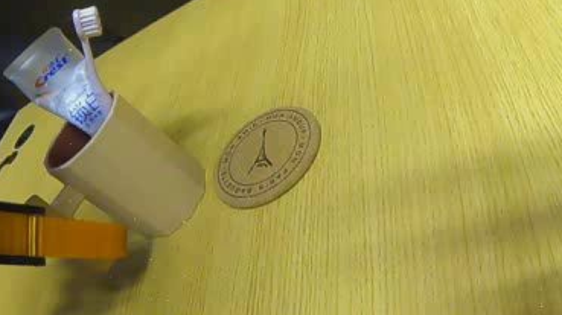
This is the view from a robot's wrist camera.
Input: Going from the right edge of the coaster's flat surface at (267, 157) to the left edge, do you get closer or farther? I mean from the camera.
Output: Farther.
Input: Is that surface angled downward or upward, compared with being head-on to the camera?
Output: Up.
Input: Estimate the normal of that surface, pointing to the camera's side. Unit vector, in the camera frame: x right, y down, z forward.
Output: (-0.57, -0.56, -0.60)
